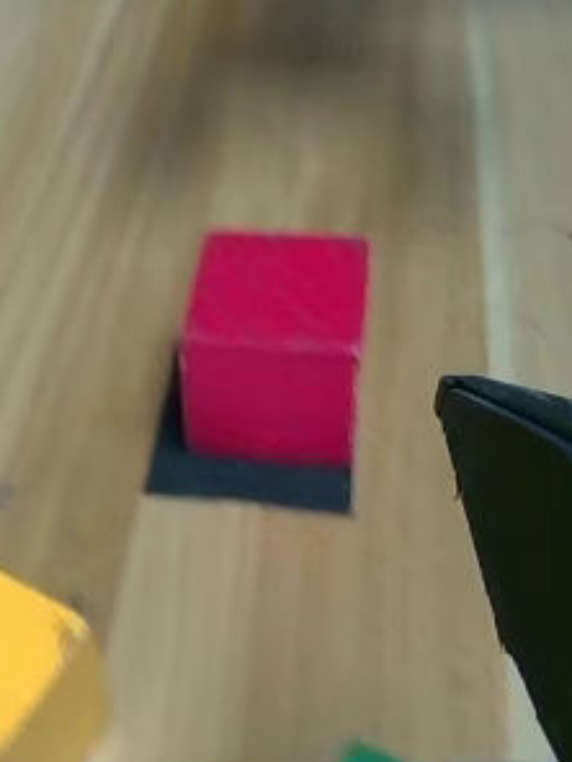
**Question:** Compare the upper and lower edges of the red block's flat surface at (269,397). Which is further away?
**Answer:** The lower edge

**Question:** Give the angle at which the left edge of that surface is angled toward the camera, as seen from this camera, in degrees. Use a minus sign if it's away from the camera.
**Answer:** -8

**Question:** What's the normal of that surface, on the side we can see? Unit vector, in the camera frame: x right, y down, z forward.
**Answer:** [-0.09, 0.71, -0.70]

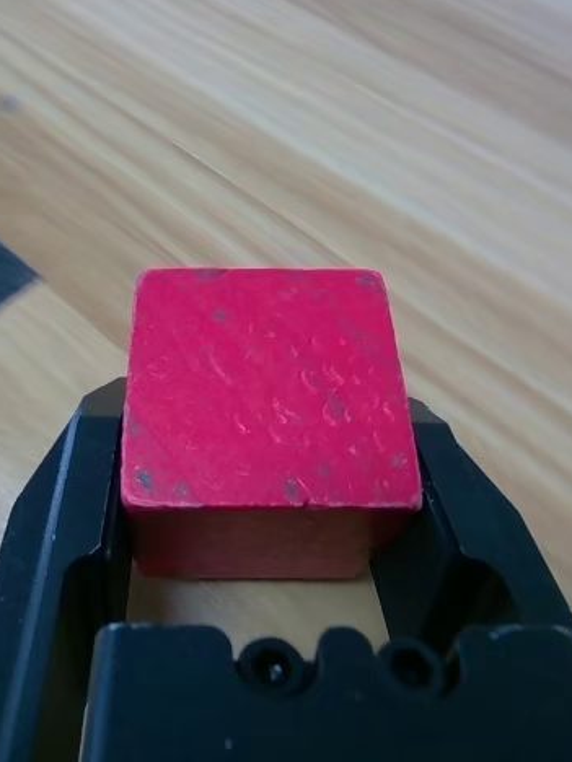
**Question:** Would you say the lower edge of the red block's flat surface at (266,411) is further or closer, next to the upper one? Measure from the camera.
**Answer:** Closer

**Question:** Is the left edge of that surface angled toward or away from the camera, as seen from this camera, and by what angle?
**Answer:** 8 degrees toward the camera

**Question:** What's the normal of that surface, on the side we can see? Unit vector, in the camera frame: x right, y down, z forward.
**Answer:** [0.14, -0.50, -0.85]

